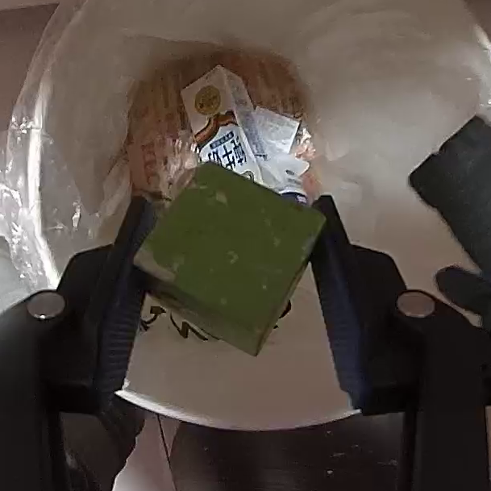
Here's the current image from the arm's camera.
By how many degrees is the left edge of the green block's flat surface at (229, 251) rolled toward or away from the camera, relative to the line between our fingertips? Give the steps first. Normal (right, down, forward): (0.05, -0.35, -0.94)
Line between the fingertips: (1.00, 0.00, 0.03)
Result: Toward by 1°
